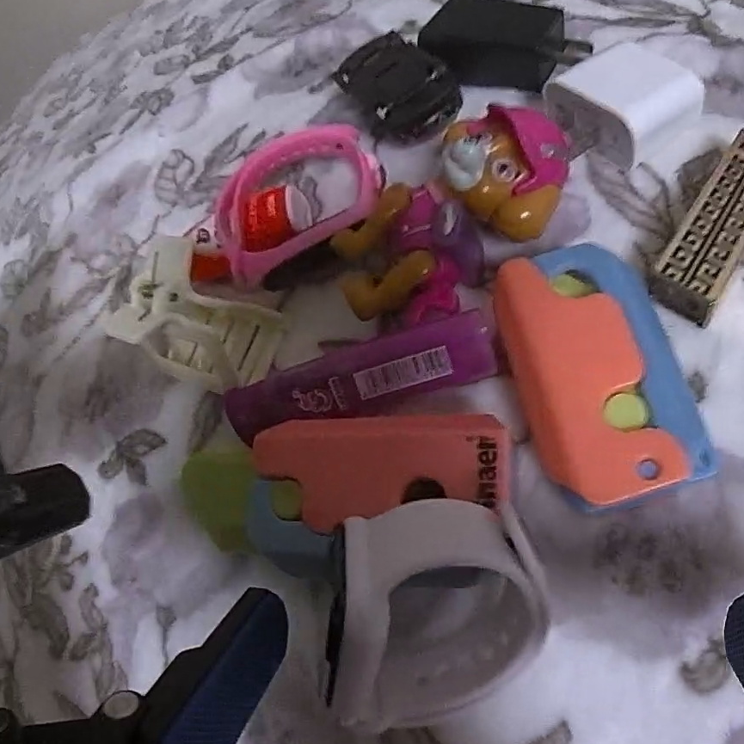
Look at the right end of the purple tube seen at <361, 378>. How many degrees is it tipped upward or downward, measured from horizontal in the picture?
Upward by 16 degrees.
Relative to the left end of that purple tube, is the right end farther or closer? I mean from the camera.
Closer.
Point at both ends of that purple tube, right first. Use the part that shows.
<497, 343> and <226, 418>
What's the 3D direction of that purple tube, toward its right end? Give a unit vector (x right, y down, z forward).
[0.94, -0.25, -0.21]
